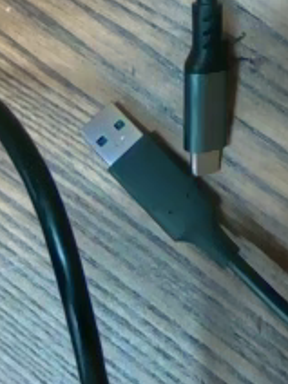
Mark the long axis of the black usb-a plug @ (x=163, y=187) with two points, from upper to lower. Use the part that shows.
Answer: (x=94, y=117) and (x=234, y=258)
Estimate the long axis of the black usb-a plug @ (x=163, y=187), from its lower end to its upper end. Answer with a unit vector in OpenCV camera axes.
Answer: x=-0.70, y=-0.71, z=0.05
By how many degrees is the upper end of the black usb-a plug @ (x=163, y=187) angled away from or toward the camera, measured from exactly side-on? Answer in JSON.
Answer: {"direction": "away", "degrees": 2}
